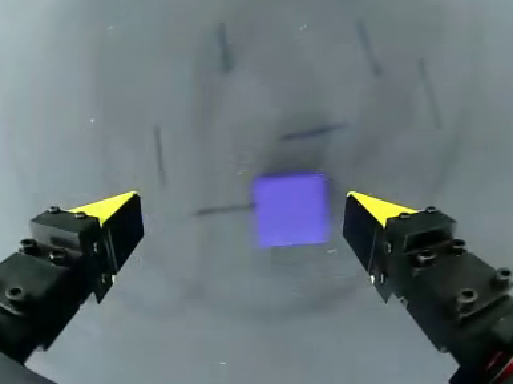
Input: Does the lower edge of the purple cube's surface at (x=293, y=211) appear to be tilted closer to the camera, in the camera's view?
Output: no
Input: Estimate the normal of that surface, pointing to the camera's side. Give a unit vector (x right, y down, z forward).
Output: (-0.10, 0.11, -0.99)
